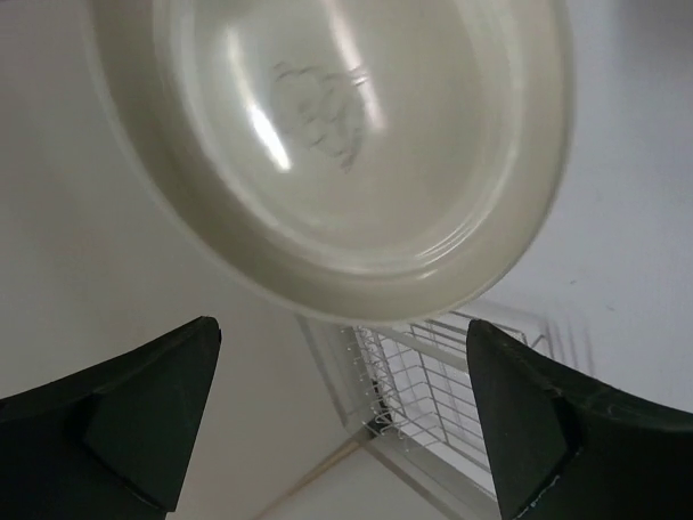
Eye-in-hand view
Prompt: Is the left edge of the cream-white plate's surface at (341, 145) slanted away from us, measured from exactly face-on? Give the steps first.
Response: Normal (right, down, forward): x=-0.47, y=0.50, z=-0.73
Result: Yes

